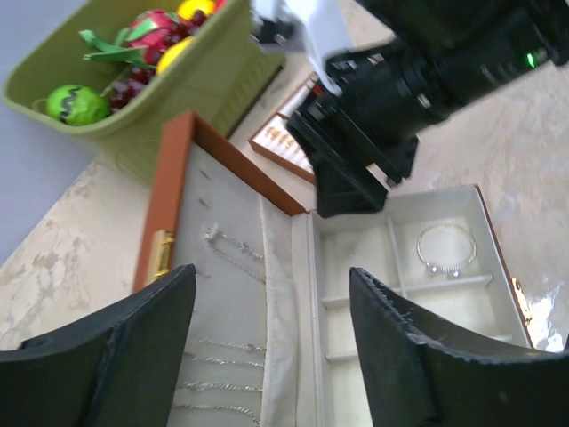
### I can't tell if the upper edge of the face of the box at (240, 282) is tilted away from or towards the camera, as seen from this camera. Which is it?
Away from the camera

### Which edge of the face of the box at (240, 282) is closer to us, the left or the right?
The left edge

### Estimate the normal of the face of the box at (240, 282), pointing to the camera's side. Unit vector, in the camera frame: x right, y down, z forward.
x=0.83, y=-0.29, z=-0.47

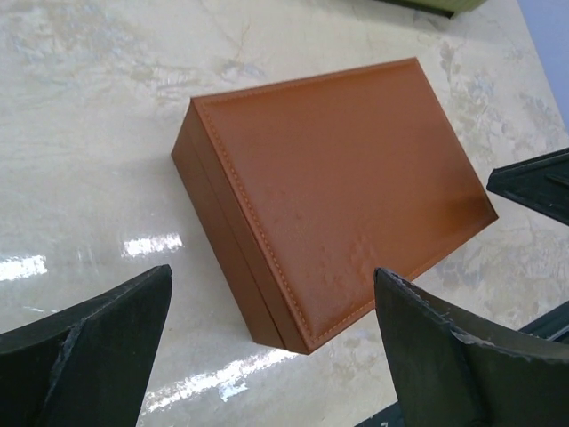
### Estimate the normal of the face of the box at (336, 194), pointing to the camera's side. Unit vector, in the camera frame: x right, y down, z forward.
x=0.42, y=-0.24, z=-0.88

